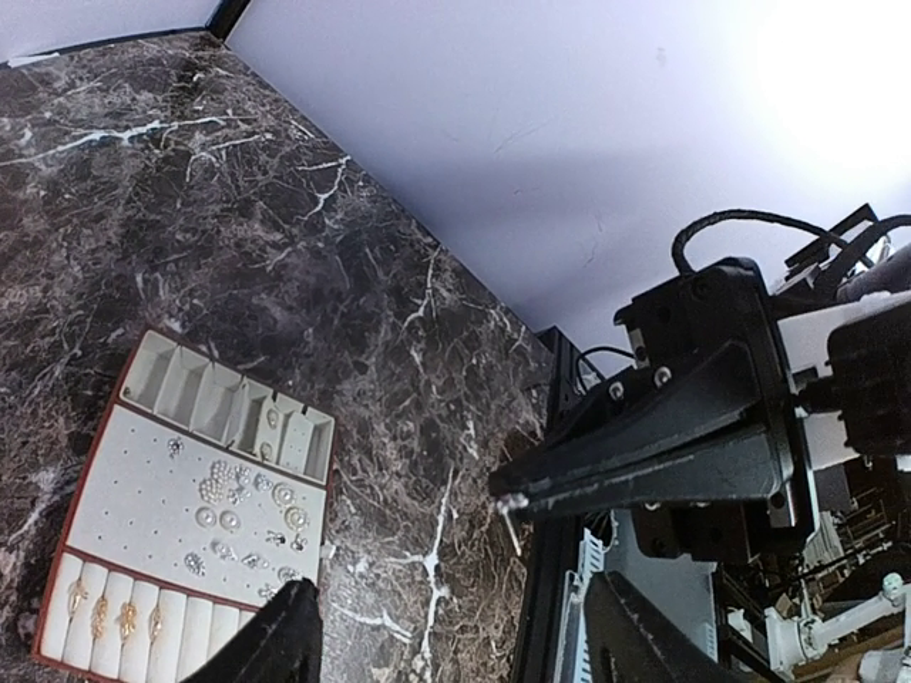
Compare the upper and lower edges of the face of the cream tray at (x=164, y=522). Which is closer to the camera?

the lower edge

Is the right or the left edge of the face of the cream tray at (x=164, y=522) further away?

the right edge

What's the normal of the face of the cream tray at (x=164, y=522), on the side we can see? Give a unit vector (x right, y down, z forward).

x=0.67, y=-0.51, z=-0.53

